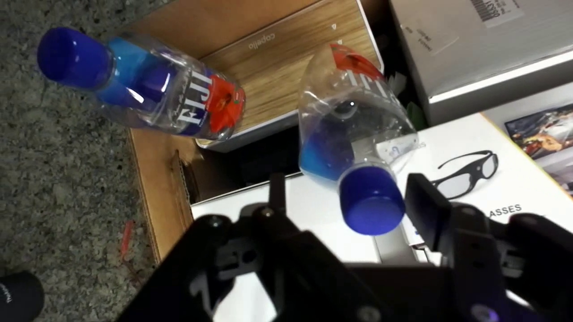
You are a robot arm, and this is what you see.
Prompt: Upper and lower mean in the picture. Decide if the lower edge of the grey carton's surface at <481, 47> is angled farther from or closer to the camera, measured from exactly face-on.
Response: Closer

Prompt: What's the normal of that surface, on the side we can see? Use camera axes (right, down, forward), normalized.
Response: [-0.45, -0.37, -0.81]

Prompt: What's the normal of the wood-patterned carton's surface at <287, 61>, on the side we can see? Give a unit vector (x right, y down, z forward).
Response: [-0.26, 0.00, -0.97]

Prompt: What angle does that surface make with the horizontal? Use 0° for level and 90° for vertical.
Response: 3 degrees

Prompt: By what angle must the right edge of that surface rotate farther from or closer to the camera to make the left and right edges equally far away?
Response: Turn it 15 degrees farther from the camera

